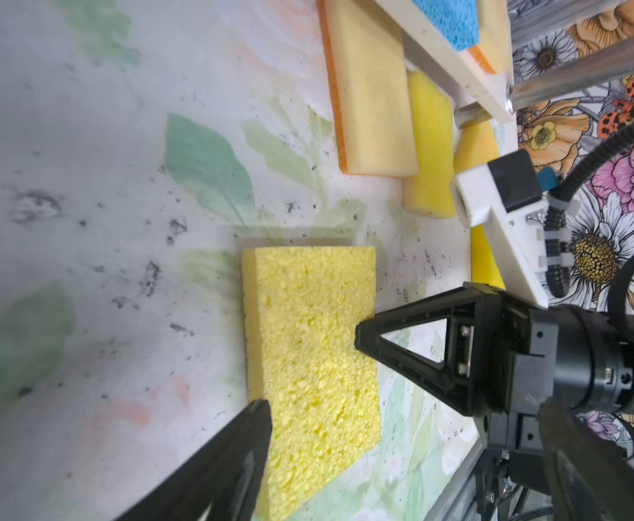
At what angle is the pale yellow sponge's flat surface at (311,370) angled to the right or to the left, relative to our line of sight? To the right by 37 degrees
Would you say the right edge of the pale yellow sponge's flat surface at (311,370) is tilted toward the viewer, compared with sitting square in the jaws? No
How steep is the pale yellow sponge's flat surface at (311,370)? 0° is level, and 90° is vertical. 3 degrees
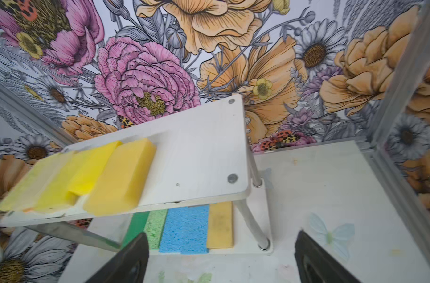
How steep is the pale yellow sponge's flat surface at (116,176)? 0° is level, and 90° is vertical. 1 degree
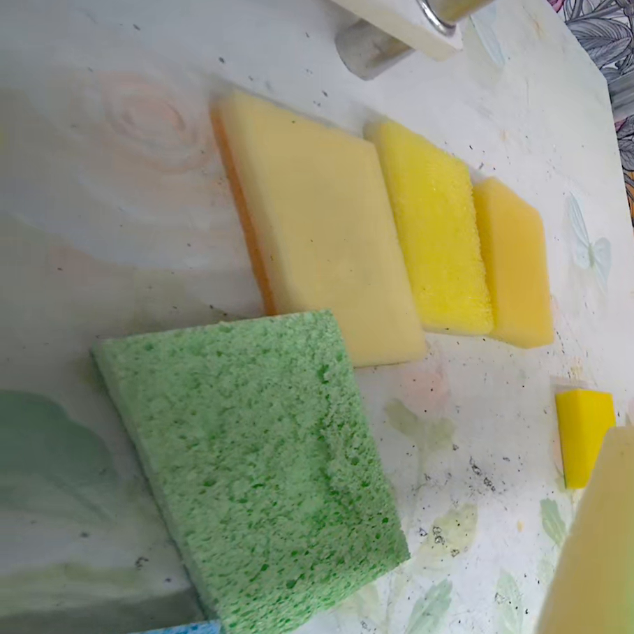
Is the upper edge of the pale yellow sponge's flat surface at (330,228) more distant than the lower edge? Yes
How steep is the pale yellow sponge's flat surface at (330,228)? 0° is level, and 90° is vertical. 2 degrees
